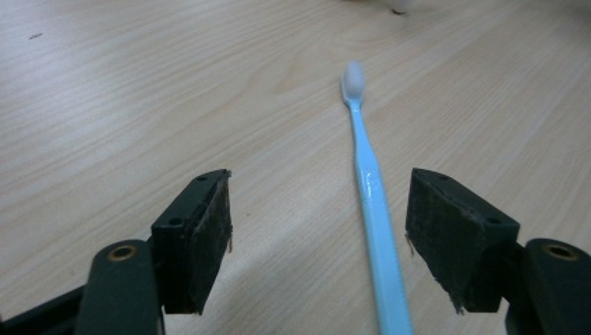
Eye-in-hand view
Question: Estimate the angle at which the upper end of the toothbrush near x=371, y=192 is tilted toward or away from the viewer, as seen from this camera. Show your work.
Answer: Ends: upper x=347, y=62; lower x=397, y=334
Axis, lower to upper (right, down, forward): x=-0.01, y=-0.80, z=0.59
Result: away by 37 degrees

